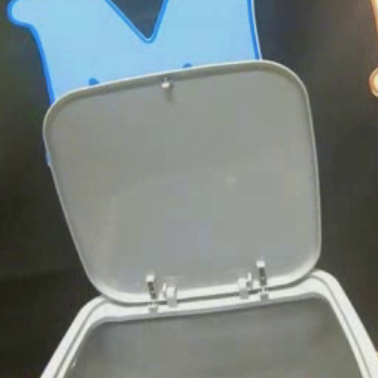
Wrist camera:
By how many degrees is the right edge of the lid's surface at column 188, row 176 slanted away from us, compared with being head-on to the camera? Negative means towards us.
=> -3
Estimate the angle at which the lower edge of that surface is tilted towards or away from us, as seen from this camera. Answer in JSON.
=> {"direction": "away", "degrees": 21}
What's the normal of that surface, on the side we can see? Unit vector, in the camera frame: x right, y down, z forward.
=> (-0.04, 0.38, -0.92)
